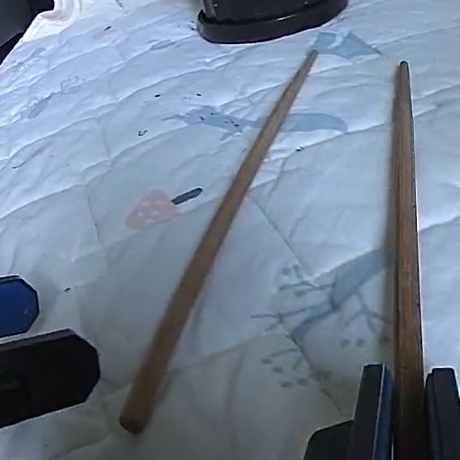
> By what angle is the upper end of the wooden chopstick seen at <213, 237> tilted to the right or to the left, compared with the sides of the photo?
26 deg right.
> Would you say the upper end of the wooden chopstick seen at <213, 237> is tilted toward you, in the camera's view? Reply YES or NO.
NO
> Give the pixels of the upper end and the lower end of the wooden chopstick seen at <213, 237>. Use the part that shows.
<315, 50> and <128, 430>
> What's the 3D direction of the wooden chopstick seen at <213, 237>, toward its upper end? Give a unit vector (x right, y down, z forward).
[0.32, -0.67, 0.67]
